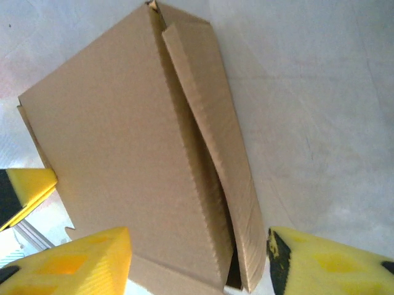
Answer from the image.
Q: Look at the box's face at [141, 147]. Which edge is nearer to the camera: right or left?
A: right
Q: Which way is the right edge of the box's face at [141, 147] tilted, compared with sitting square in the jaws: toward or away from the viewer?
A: toward
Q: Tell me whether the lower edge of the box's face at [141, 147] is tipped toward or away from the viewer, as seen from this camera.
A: away
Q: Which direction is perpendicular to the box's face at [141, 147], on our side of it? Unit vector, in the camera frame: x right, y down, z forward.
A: (-0.58, 0.33, -0.74)
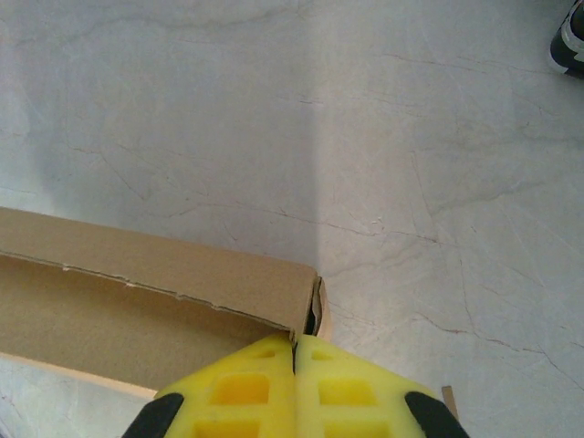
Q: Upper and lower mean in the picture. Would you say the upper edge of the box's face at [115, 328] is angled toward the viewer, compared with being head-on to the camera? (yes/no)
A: no
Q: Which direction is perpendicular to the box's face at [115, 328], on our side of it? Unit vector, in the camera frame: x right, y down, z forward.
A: (-0.03, -0.53, -0.84)
